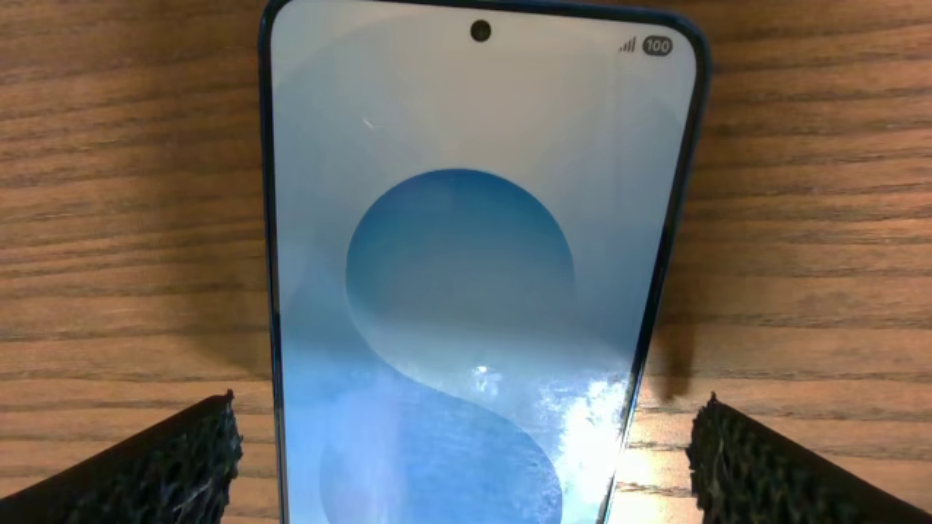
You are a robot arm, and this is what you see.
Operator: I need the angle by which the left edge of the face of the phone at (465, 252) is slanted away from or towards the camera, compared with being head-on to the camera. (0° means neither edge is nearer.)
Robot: Away from the camera by 4°.
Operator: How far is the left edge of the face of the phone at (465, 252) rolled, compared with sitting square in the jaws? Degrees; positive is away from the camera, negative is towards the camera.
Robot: 3
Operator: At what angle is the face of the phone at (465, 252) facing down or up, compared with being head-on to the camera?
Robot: Down by 17°.
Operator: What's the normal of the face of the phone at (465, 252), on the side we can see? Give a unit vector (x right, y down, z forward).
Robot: [-0.07, 0.31, -0.95]
